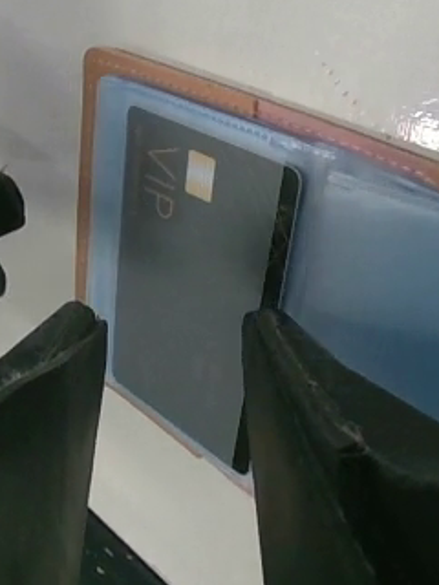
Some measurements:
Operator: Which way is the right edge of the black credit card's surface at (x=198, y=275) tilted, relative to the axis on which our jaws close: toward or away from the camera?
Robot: Toward the camera
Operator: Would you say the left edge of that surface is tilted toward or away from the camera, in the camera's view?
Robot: Away from the camera
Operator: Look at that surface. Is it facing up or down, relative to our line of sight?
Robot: Down
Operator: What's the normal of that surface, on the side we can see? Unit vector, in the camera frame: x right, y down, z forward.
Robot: [-0.66, 0.29, -0.69]
